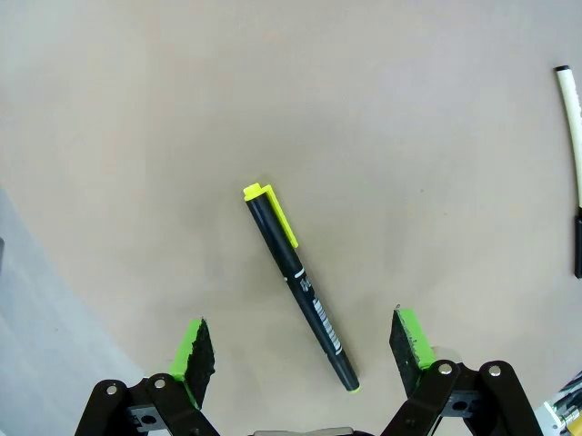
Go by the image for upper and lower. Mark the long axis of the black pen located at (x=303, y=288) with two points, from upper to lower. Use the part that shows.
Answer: (x=252, y=184) and (x=354, y=392)
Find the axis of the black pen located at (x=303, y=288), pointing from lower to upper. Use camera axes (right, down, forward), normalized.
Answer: (-0.41, -0.89, -0.19)
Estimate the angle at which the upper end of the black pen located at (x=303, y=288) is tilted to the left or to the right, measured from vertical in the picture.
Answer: 26° to the left
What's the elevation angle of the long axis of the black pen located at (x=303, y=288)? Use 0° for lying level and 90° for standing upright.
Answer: 1°
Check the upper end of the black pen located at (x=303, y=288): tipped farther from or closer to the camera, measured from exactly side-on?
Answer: closer to the camera
